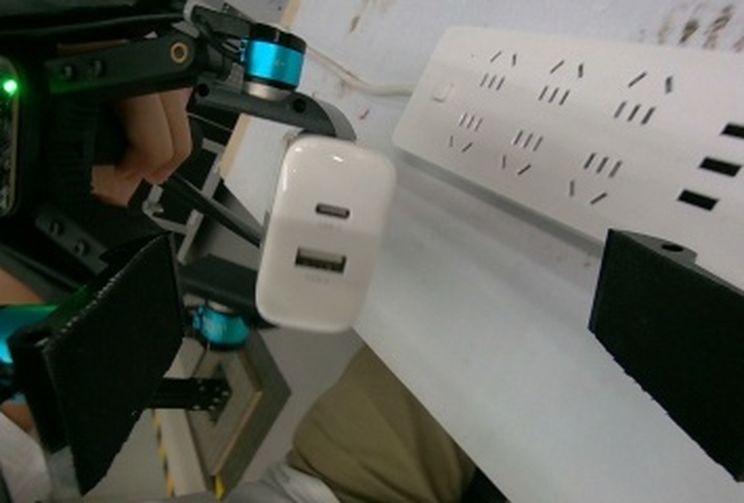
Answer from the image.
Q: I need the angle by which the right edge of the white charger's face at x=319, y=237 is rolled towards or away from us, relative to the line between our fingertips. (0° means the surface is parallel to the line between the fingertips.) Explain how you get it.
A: Normal (right, down, forward): x=0.07, y=0.32, z=-0.94
Line between the fingertips: x=1.00, y=0.01, z=0.07
Result: 0 degrees
